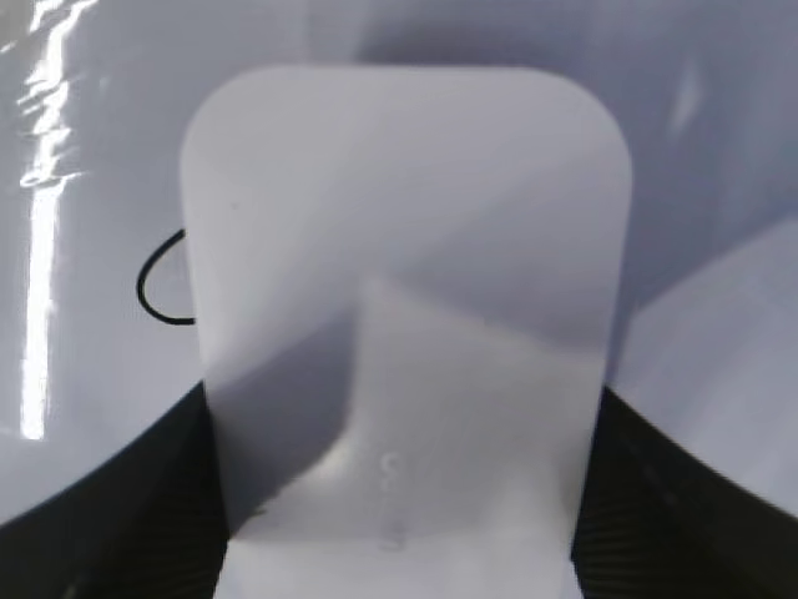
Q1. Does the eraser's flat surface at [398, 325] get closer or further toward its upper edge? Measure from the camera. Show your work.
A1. Normal (right, down, forward): x=-0.02, y=0.39, z=-0.92
Result: closer

